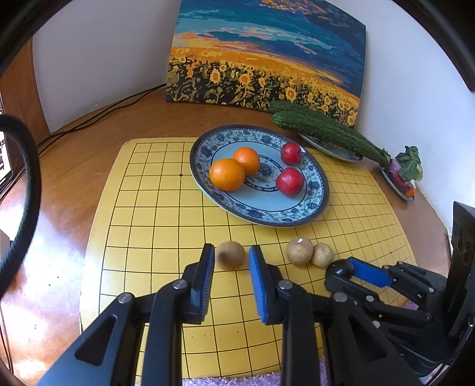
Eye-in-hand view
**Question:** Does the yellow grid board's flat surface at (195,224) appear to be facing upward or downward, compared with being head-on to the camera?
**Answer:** Up

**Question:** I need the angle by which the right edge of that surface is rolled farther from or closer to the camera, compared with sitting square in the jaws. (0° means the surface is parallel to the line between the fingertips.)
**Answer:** Farther by 9 deg

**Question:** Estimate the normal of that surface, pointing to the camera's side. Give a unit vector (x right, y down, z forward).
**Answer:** x=0.20, y=-0.64, z=-0.74

